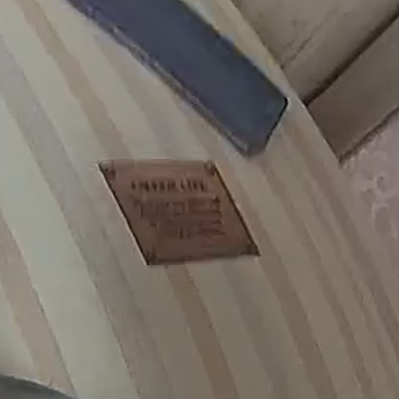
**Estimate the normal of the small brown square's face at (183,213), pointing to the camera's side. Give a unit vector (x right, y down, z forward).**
[0.60, -0.52, -0.61]

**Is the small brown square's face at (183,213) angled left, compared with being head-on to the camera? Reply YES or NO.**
NO

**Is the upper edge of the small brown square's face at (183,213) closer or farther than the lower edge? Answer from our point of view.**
Farther.

